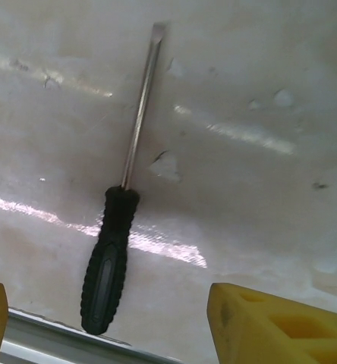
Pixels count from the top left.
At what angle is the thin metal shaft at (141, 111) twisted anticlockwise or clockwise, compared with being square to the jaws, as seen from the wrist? clockwise by 11°
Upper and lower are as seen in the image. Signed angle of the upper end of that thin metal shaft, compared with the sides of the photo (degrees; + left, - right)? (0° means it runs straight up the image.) -12
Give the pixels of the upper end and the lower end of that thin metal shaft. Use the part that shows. (160, 23) and (124, 189)
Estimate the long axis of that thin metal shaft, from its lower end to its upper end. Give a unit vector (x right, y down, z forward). [0.24, -0.95, -0.19]
